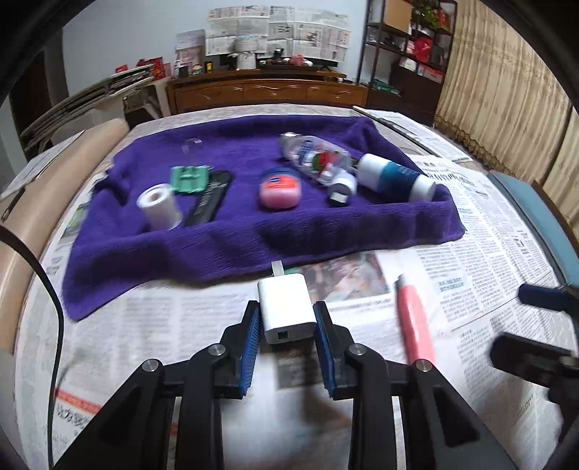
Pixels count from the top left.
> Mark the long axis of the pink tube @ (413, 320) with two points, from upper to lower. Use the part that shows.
(401, 274) and (422, 367)
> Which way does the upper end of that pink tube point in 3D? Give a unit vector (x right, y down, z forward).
[0.01, -0.73, 0.68]
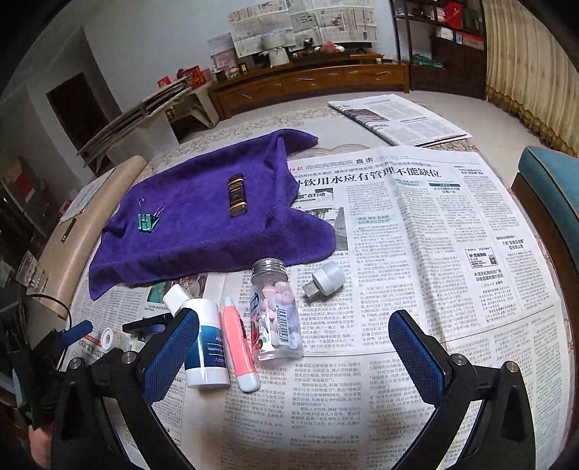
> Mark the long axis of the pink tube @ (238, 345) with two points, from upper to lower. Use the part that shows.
(226, 297) and (252, 391)
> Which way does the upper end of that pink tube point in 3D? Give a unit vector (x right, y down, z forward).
[-0.34, -0.69, 0.64]
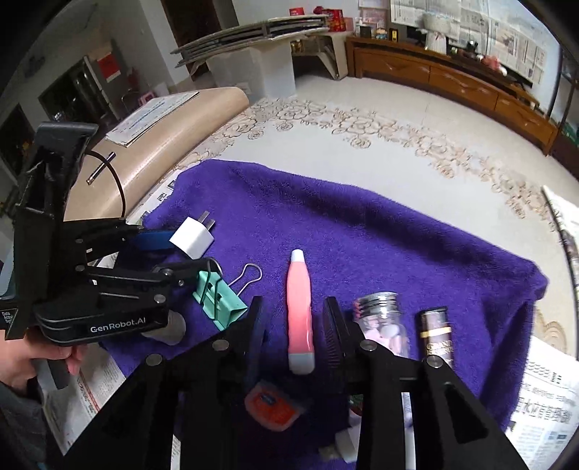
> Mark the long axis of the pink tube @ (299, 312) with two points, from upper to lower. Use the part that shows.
(297, 249) and (301, 374)
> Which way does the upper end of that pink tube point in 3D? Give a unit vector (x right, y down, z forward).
[-0.01, -0.83, 0.56]
